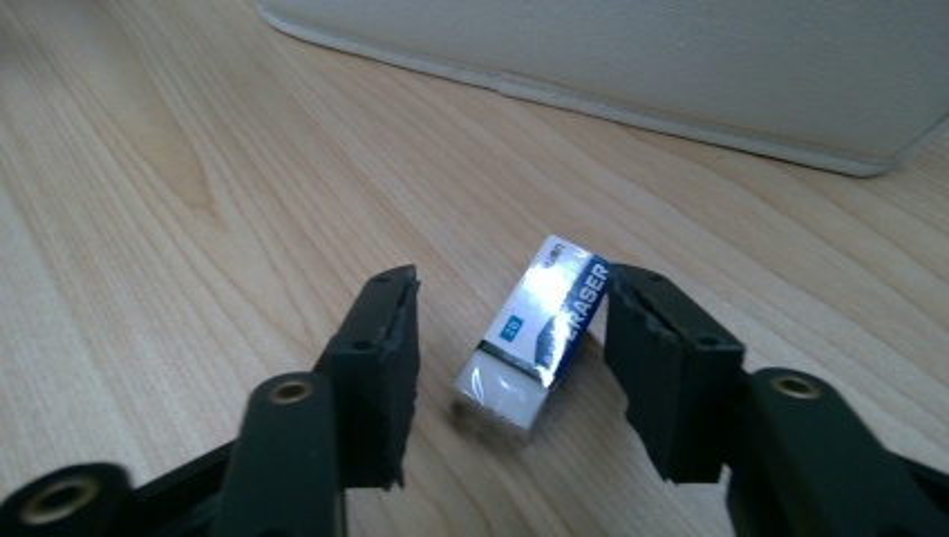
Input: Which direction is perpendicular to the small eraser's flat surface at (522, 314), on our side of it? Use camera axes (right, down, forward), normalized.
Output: (0.02, -0.47, -0.88)
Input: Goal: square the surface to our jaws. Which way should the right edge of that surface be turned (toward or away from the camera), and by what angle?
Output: turn it toward the camera by 1°
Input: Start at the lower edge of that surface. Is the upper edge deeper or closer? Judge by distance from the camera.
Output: deeper
